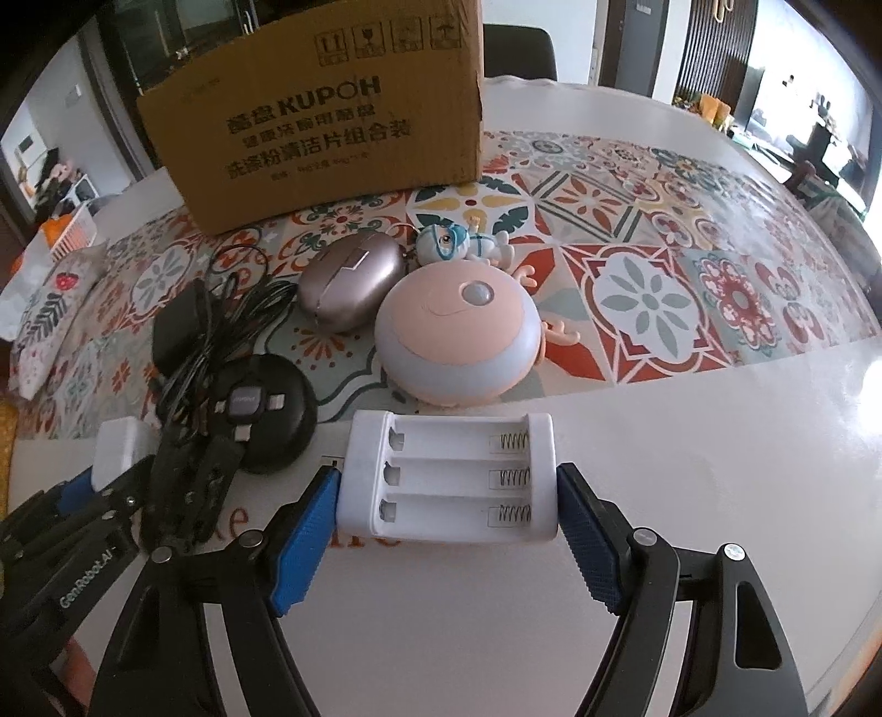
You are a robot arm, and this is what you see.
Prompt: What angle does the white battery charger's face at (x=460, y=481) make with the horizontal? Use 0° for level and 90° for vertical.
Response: 3°

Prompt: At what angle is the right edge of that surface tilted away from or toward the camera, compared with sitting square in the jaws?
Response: 6° toward the camera

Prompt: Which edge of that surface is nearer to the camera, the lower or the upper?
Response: The lower edge

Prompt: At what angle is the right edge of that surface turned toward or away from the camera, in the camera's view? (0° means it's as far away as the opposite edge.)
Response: 3° toward the camera

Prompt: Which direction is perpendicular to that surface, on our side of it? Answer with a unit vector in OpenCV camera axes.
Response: x=-0.11, y=-0.51, z=-0.85

